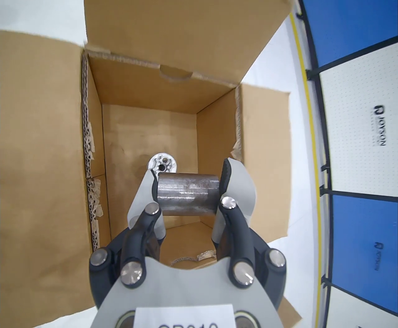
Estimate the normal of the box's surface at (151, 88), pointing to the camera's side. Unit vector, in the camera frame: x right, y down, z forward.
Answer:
x=0.03, y=1.00, z=-0.01
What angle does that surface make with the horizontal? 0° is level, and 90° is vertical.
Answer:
90°
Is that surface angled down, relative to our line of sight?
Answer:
yep
